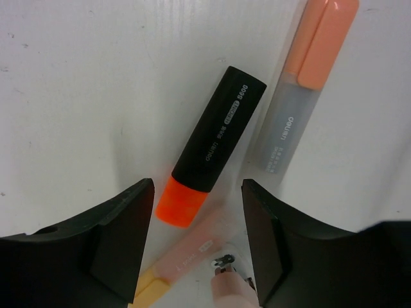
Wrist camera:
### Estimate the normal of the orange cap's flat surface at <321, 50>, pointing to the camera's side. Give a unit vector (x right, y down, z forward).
x=0.02, y=0.40, z=-0.91

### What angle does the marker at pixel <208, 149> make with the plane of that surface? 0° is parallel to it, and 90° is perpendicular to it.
4 degrees

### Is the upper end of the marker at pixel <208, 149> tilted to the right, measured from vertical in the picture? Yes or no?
yes

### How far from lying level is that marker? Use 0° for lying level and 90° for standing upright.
5 degrees

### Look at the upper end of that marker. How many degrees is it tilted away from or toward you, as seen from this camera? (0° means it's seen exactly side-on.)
17 degrees toward

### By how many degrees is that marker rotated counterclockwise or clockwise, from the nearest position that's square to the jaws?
32 degrees CW

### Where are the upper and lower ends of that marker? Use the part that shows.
<249, 74> and <168, 223>

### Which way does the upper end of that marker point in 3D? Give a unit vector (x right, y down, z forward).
x=0.46, y=-0.84, z=-0.29

